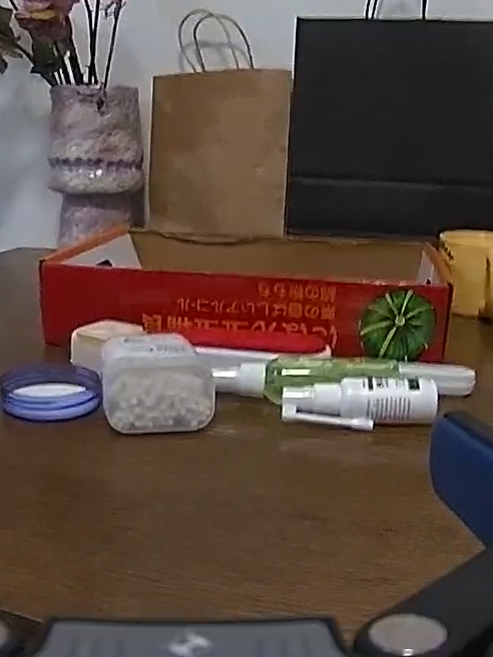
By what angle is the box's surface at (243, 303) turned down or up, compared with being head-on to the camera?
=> 14 deg down.
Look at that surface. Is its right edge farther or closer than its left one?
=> Closer.
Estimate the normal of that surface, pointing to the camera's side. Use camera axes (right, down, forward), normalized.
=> [-0.15, 0.28, -0.95]
